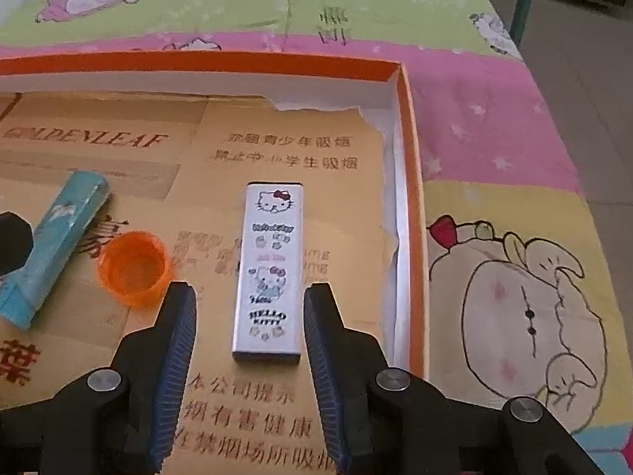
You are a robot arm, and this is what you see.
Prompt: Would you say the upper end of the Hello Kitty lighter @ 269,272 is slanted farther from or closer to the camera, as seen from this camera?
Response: farther

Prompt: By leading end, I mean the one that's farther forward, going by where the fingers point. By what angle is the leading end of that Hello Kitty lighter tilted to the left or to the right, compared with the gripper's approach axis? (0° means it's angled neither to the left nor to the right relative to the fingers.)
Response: right by 3 deg

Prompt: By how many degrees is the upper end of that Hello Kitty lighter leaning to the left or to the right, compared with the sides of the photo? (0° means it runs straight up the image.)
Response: right by 2 deg

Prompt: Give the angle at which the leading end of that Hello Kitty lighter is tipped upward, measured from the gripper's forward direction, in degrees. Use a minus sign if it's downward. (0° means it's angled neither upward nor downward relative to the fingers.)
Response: 37

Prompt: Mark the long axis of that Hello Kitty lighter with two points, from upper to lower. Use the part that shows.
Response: 272,182 and 266,361

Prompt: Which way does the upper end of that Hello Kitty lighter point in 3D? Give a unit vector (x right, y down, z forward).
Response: (-0.03, -0.85, 0.52)

